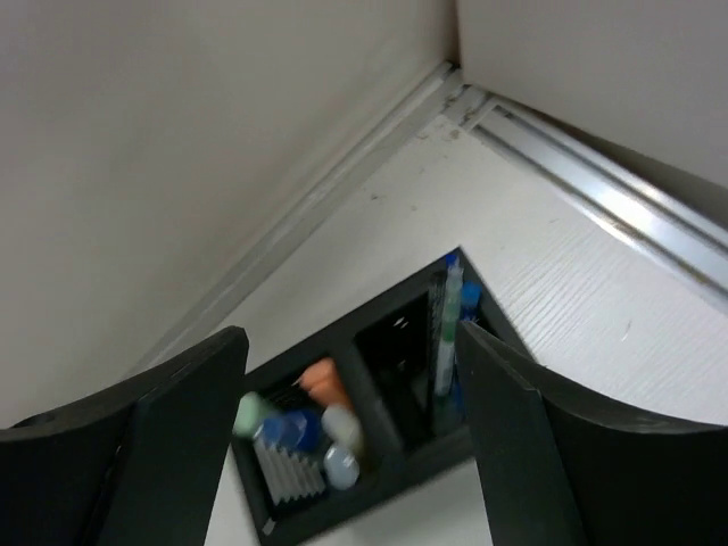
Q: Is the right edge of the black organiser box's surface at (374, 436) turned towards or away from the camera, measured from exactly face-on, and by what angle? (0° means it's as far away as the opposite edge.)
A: towards the camera by 18°
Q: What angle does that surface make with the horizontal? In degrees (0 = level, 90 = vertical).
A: 0°
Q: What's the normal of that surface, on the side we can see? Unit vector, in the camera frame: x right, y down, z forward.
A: (-0.33, -0.33, -0.88)
